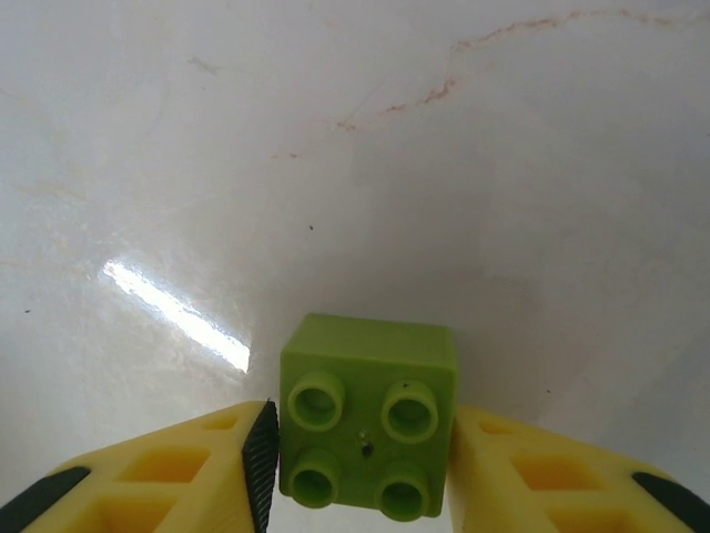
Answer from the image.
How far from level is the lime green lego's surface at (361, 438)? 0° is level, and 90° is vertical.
2°

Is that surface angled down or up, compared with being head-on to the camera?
Down

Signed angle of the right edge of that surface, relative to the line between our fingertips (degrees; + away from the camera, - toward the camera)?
-7

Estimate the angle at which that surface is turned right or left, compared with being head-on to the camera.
8° left

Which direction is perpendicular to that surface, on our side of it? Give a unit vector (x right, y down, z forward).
[-0.12, 0.20, -0.97]

